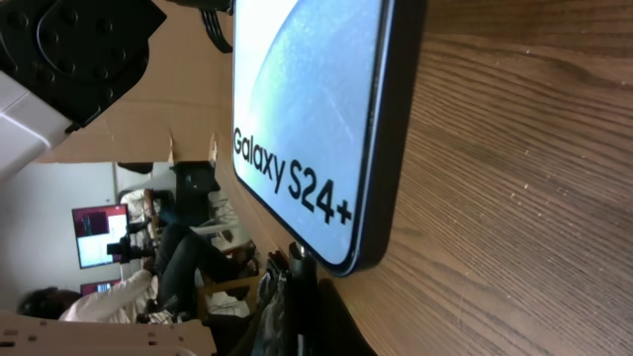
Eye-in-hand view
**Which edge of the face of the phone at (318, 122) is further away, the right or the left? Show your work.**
Normal (right, down, forward): x=-0.85, y=0.07, z=-0.52
Result: The left edge.

